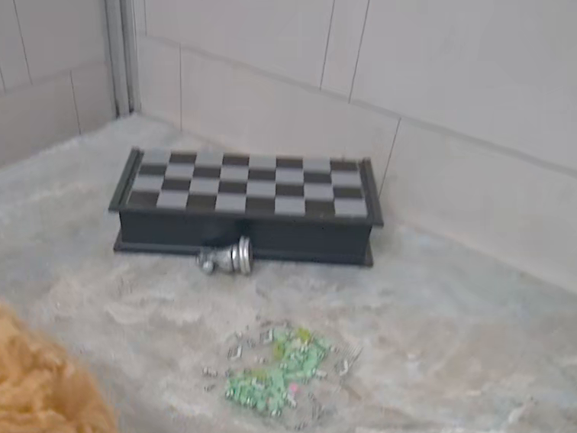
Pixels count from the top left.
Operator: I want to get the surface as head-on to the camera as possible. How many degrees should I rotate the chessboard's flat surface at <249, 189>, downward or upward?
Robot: Turn it down by 65°.
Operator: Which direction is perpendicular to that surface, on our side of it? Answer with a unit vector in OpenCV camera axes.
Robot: x=0.10, y=-0.88, z=-0.46
